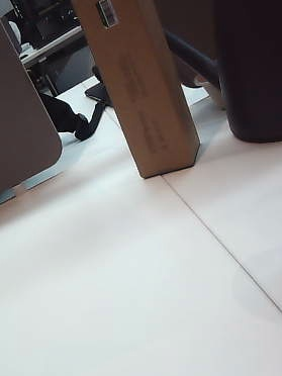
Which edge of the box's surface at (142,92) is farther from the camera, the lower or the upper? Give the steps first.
Normal (right, down, forward): [-0.18, 0.50, -0.85]
Result: The lower edge
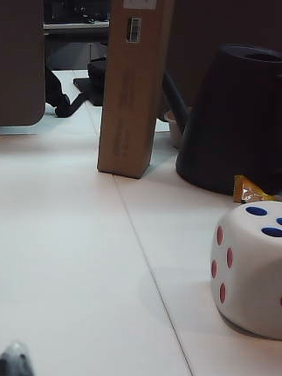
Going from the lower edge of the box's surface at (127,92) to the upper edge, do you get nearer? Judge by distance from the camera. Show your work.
Normal (right, down, forward): [-0.23, 0.40, -0.89]
Result: Yes
